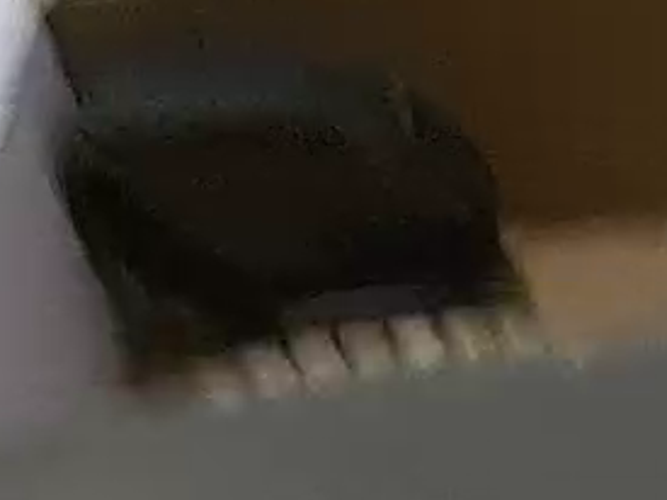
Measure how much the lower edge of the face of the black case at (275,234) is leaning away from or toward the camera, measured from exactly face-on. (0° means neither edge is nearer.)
away from the camera by 38 deg

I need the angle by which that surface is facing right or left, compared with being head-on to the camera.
left by 4 deg

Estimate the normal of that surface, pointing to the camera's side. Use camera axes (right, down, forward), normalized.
[-0.03, 0.62, -0.78]

